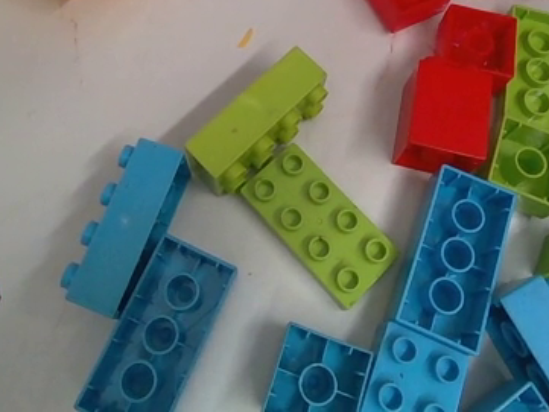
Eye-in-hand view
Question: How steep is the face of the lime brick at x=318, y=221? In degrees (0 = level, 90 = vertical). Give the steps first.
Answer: Normal (right, down, forward): [0.01, -0.20, -0.98]
Up: [0.04, -0.21, -0.98]
Result: 2 deg

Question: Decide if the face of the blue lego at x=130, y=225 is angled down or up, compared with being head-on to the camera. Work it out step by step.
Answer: Normal (right, down, forward): [-0.01, -0.21, -0.98]
Result: up

